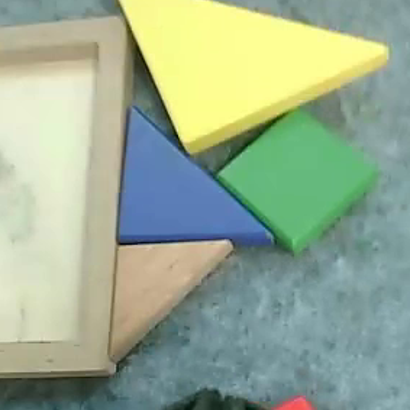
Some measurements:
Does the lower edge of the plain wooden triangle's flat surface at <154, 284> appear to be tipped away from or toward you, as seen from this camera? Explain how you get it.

Normal (right, down, forward): (-0.20, -0.40, -0.89)
Result: toward

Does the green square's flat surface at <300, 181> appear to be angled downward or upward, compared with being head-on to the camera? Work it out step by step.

Normal (right, down, forward): (-0.20, -0.43, -0.88)
Result: up

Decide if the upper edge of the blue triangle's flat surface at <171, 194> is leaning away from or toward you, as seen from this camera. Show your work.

Normal (right, down, forward): (-0.24, -0.44, -0.86)
Result: away

